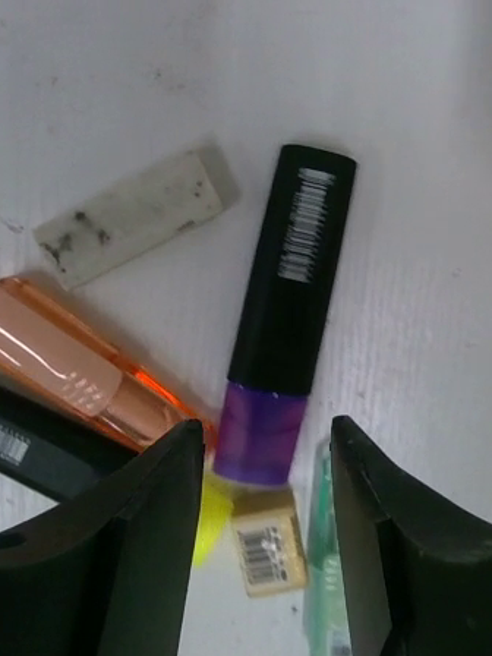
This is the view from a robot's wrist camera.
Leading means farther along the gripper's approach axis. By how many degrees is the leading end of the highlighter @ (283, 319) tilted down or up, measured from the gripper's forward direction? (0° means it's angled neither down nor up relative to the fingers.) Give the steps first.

Ends: upper (317, 149); lower (250, 484)
Axis, lower to upper (right, down, forward): [0.18, -0.97, -0.15]
Fingers: [0.04, -0.74, 0.68]
Result: up by 51°

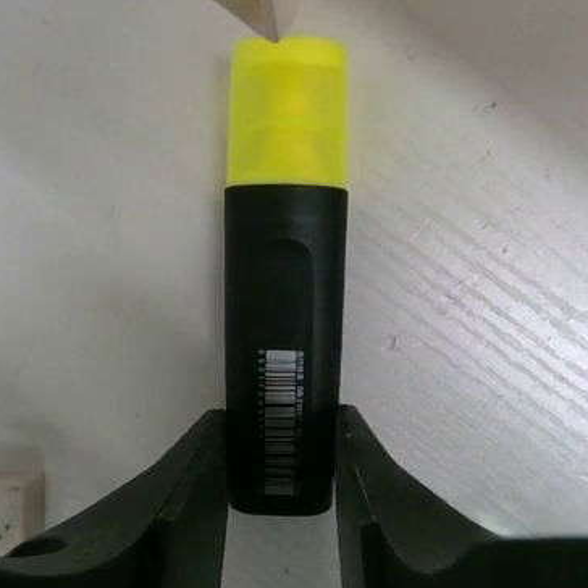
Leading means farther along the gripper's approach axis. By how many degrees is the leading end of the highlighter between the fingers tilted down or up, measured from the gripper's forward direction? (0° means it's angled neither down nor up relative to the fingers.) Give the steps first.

Ends: upper (285, 37); lower (285, 514)
Axis, lower to upper (right, down, forward): [0.00, -1.00, 0.02]
Fingers: [0.01, -0.72, 0.69]
Result: up by 43°

